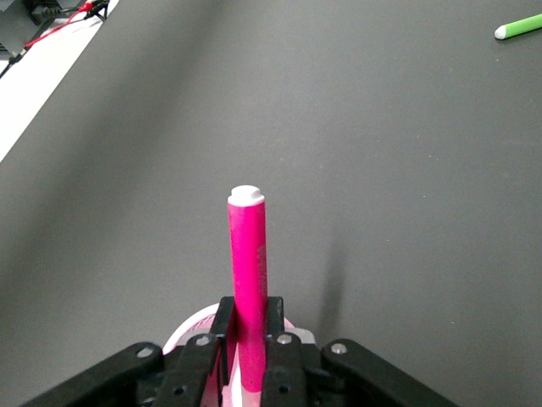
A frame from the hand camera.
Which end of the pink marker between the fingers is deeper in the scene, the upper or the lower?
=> the lower end
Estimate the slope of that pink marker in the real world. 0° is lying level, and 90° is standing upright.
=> 45 deg
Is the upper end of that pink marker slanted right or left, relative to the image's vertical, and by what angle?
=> 2 deg left
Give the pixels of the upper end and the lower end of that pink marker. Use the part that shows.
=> [247, 185] and [253, 394]
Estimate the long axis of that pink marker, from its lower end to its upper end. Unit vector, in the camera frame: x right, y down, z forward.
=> x=-0.01, y=-0.97, z=-0.25
